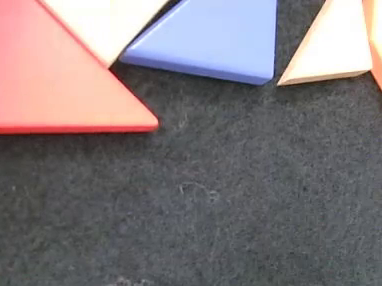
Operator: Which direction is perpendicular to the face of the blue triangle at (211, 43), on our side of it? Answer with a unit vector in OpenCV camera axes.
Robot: (0.37, -0.13, -0.92)
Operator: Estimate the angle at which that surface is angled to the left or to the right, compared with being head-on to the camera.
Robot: right by 25°
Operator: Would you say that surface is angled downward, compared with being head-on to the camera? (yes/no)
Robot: no
